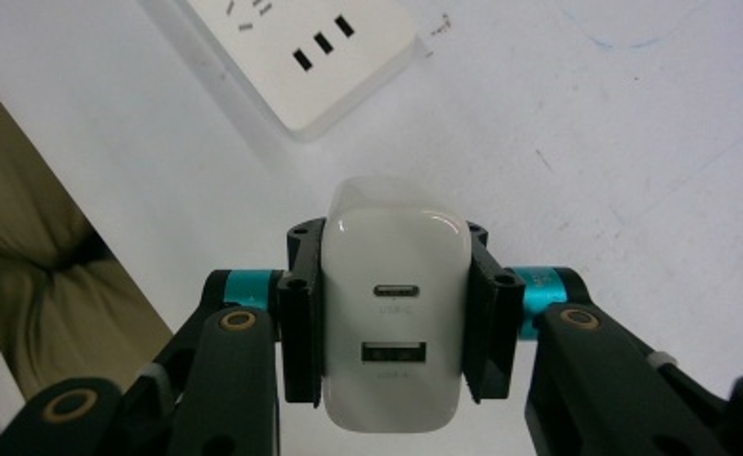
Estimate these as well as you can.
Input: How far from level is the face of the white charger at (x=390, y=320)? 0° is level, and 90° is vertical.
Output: 15°
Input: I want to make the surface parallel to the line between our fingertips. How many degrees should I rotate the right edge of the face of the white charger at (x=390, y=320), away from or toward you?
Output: turn it away from me by 2°
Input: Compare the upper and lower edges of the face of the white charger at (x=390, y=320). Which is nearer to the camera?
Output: the upper edge
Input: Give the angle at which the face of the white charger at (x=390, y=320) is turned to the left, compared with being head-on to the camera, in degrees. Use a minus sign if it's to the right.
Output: -5
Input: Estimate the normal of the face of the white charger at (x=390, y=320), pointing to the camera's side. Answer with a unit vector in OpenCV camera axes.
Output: [0.05, 0.24, -0.97]
